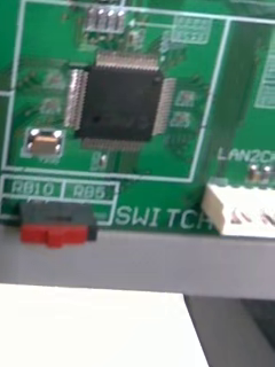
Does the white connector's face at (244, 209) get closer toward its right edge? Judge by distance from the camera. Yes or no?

No

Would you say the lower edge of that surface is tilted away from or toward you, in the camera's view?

Toward

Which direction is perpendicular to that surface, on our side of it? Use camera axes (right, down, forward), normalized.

x=0.39, y=-0.43, z=-0.81

